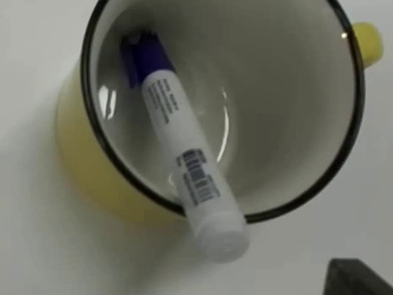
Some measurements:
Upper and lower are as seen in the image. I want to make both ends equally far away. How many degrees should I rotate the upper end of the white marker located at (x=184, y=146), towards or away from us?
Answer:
turn it 55° towards us
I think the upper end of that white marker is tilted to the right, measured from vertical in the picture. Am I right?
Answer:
no
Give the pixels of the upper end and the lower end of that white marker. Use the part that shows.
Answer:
(x=137, y=31) and (x=231, y=260)
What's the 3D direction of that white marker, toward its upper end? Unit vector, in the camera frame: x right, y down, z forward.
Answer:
[-0.24, -0.56, 0.79]
